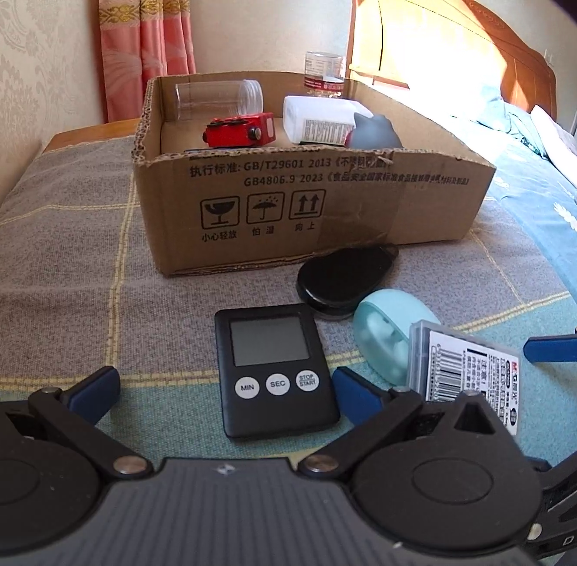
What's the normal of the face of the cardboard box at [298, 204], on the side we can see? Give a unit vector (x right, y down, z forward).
x=0.31, y=0.73, z=-0.61

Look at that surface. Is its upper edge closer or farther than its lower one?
Closer

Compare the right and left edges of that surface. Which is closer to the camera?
Left

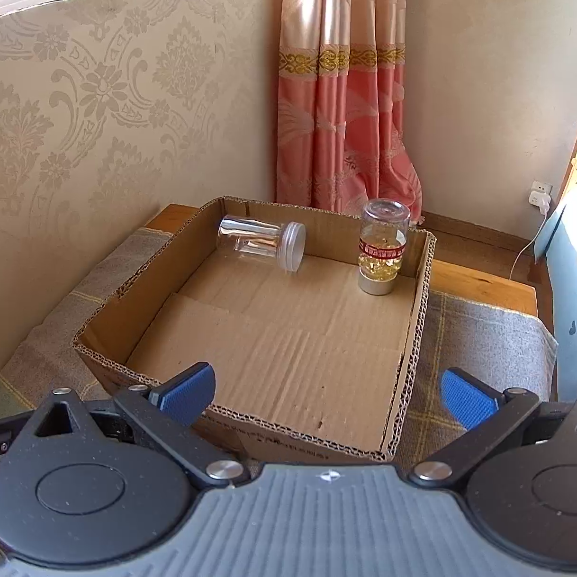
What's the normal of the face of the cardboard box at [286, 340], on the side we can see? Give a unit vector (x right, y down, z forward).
x=-0.03, y=-0.74, z=-0.67

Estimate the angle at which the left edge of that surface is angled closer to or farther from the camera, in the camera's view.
3° farther

